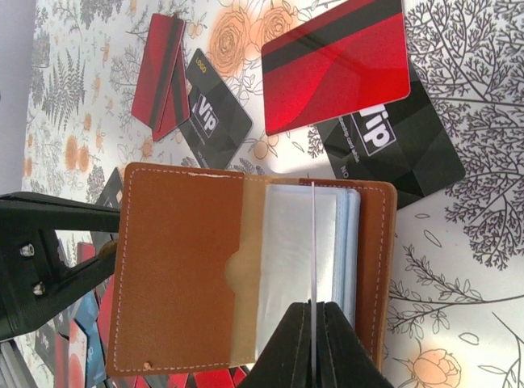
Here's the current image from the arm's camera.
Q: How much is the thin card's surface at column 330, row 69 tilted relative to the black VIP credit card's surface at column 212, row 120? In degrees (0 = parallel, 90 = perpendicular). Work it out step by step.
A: Normal (right, down, forward): (-0.72, -0.03, -0.69)
Other normal: (-0.73, -0.02, -0.69)
Result: 1°
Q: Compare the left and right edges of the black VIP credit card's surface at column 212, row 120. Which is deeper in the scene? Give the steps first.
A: Normal (right, down, forward): (-0.73, -0.02, -0.69)
Result: Left
